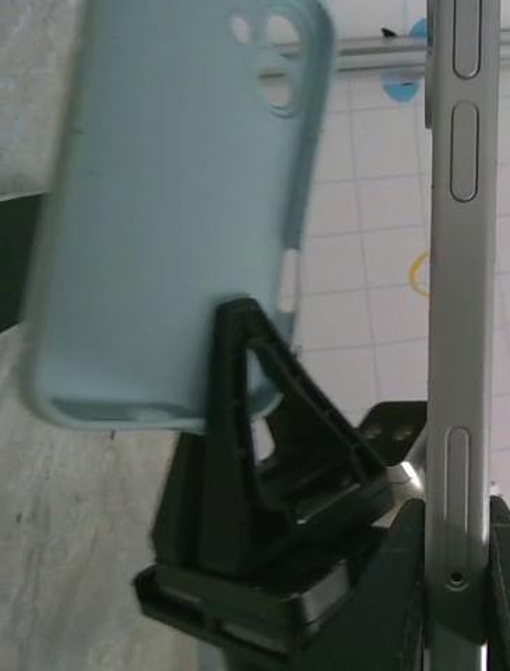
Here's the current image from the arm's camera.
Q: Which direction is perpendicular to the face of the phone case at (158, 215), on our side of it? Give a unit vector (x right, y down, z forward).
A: [0.62, 0.06, -0.78]
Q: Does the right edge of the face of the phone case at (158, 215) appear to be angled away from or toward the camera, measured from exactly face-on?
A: Away from the camera
